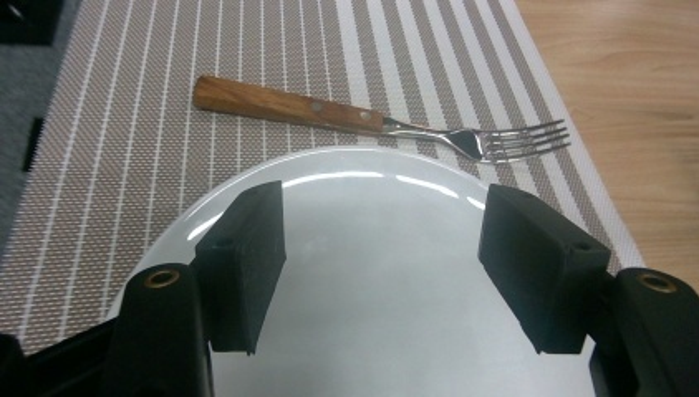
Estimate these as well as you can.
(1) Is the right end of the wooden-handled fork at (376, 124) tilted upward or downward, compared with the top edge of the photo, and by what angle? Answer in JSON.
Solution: {"direction": "down", "degrees": 11}
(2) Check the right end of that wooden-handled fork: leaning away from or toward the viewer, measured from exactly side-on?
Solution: Away.
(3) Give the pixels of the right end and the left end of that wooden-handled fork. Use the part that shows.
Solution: (564, 161) and (193, 89)
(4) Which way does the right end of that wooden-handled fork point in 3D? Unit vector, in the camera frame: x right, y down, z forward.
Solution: x=0.97, y=0.14, z=0.22
